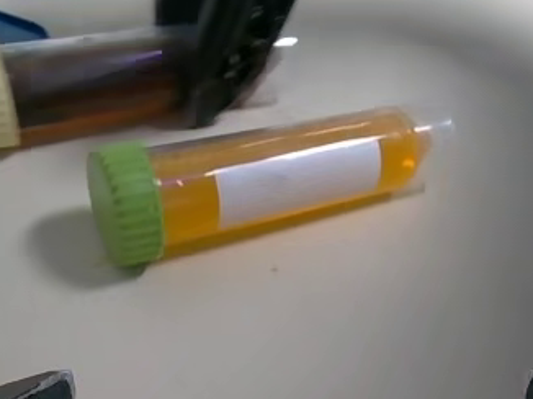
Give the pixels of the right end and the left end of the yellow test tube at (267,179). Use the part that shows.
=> (447,134) and (96,223)
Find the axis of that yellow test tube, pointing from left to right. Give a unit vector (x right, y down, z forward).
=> (0.87, -0.23, 0.44)
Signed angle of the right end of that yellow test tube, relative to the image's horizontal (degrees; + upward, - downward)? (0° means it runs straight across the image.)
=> 14
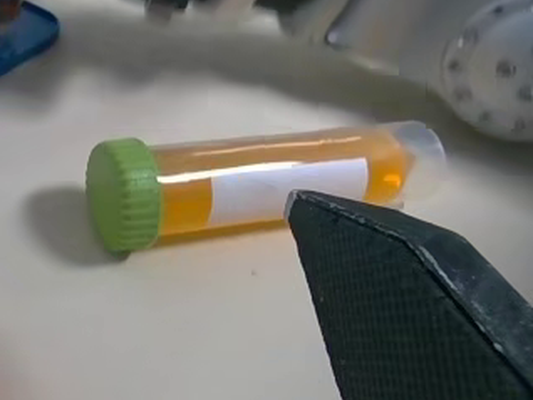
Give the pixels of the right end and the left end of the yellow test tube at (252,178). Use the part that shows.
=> (442,145) and (89,205)
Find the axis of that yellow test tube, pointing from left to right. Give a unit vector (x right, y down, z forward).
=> (0.81, -0.16, 0.56)
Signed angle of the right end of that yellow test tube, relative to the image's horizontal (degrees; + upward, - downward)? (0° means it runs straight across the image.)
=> 10
